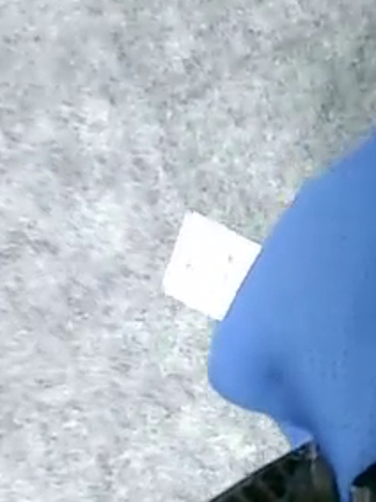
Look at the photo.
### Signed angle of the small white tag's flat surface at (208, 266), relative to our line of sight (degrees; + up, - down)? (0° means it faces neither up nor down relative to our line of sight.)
-21

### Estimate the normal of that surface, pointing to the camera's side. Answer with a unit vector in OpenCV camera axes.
x=-0.26, y=0.33, z=-0.91

